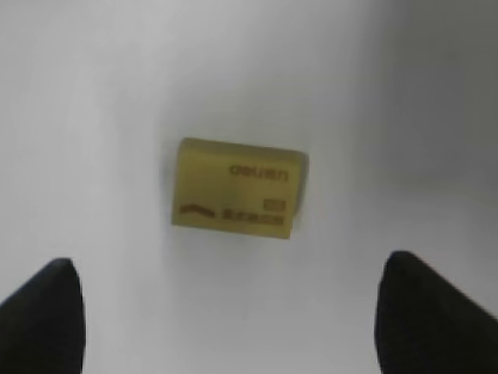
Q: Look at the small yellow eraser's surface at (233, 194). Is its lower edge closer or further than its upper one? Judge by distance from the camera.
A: Further.
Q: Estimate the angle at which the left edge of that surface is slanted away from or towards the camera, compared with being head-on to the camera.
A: 6 degrees away.
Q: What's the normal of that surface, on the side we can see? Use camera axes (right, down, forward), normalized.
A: x=-0.08, y=0.34, z=-0.94
